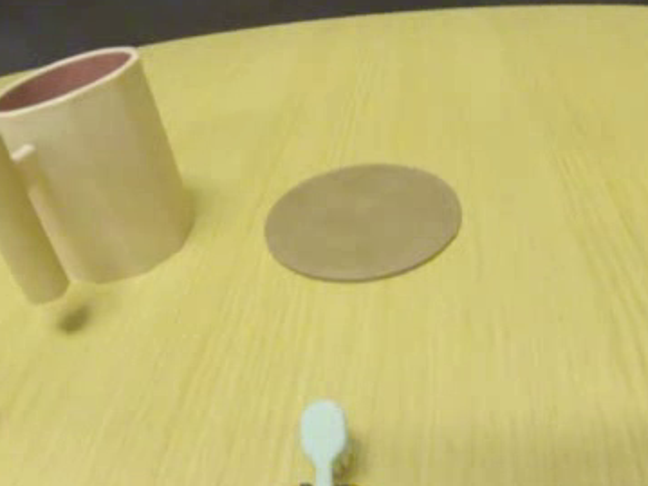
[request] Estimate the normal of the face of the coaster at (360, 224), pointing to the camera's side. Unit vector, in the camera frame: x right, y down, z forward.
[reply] [-0.16, -0.76, -0.63]
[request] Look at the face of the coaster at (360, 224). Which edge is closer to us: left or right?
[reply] right
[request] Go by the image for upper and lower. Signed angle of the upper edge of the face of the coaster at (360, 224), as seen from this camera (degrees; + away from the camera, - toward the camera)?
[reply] 52
